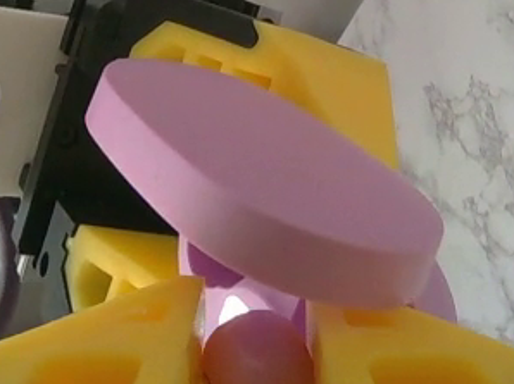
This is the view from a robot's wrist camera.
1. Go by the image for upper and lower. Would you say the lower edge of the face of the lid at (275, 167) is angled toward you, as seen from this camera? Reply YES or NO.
YES
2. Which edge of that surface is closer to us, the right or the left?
Left
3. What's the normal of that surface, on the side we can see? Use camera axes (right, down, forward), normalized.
(0.32, -0.84, -0.44)
